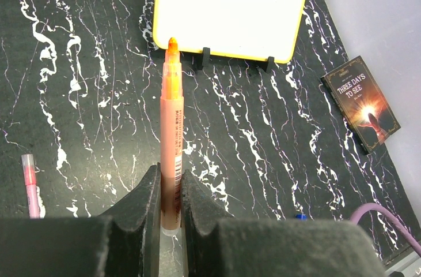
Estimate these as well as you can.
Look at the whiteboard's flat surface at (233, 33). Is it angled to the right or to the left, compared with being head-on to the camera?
right
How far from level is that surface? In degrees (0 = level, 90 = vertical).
30°
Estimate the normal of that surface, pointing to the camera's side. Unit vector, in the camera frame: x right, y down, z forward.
[0.49, 0.26, -0.83]
